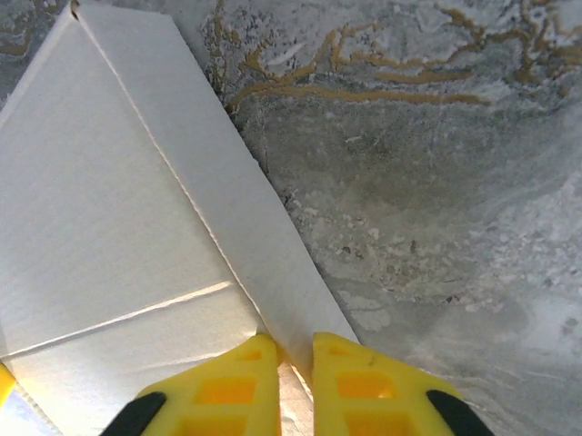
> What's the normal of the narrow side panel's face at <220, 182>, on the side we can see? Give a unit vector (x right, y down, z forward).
(0.68, -0.24, -0.69)
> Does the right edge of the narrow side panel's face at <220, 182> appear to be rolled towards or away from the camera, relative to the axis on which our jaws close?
Away
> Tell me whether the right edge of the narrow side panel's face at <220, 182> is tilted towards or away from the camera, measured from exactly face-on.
Away
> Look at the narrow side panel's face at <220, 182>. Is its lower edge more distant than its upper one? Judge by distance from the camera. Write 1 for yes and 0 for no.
0
